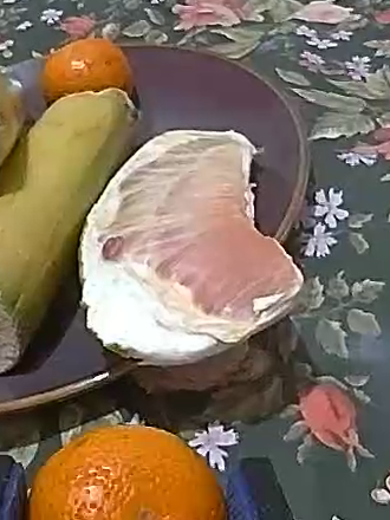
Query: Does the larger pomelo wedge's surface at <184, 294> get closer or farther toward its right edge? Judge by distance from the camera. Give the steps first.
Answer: Normal (right, down, forward): (-0.24, -0.73, -0.64)
Result: Closer.
